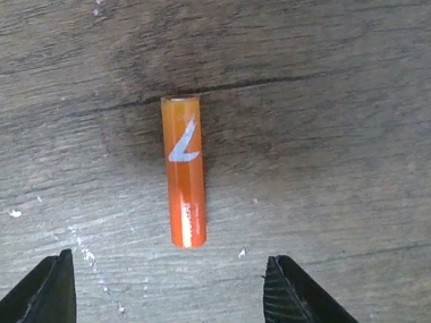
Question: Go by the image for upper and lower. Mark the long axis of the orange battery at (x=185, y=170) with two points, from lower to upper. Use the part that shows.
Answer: (x=192, y=247) and (x=179, y=96)

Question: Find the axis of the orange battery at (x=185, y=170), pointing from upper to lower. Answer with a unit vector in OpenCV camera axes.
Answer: [0.06, 0.95, 0.29]

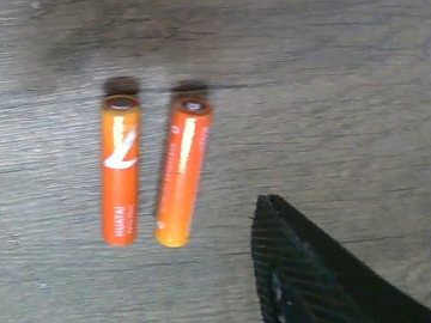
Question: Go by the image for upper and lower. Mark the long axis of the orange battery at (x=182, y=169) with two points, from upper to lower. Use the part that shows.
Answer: (x=195, y=96) and (x=168, y=246)

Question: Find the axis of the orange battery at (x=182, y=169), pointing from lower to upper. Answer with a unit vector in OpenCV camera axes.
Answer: [0.19, -0.81, -0.56]

